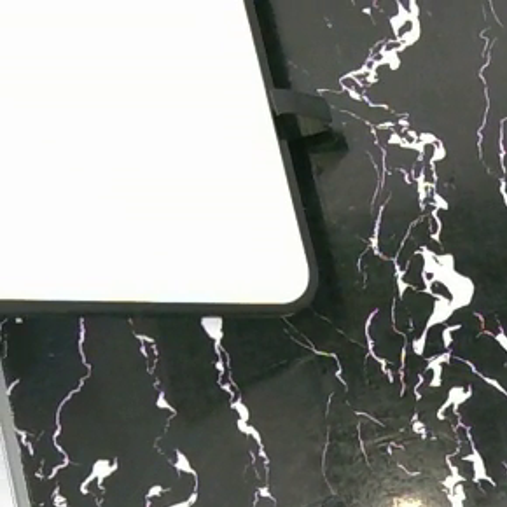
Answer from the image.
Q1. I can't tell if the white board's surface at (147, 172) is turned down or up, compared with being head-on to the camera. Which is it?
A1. up

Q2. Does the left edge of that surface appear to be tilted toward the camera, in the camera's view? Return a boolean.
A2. true

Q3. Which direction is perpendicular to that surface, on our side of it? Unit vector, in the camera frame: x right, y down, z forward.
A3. (0.49, -0.38, -0.79)

